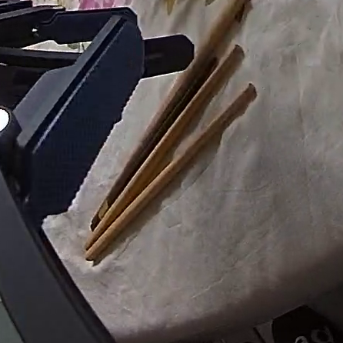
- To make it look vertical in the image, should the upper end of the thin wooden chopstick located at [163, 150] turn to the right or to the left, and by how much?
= turn it to the left by 38 degrees
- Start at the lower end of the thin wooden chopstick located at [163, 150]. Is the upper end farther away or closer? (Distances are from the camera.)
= closer
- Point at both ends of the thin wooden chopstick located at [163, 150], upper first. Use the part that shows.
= [241, 47] and [85, 249]
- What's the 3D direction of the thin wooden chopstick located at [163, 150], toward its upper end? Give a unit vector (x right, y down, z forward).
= x=0.47, y=-0.59, z=-0.66
